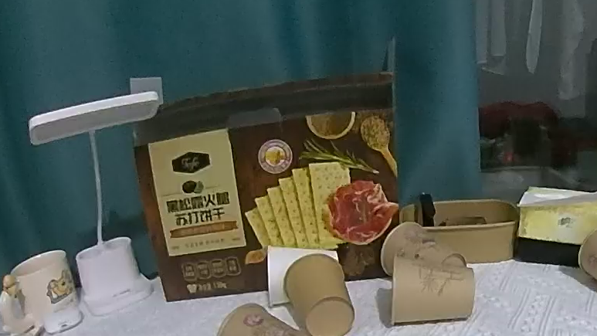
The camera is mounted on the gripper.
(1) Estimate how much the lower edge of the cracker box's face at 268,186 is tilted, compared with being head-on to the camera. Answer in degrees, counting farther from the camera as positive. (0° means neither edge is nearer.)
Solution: 12
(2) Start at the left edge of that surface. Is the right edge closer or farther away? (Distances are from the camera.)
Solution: Closer
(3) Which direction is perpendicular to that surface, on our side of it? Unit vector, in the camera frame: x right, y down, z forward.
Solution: x=-0.09, y=0.17, z=-0.98
